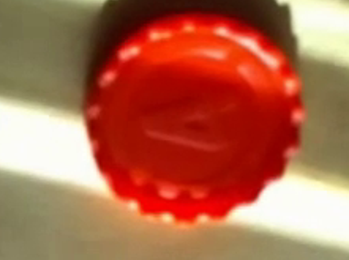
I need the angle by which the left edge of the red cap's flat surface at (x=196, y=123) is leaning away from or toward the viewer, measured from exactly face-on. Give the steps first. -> Normal (right, down, forward): [0.16, 0.35, -0.92]
Result: Toward the viewer by 11°
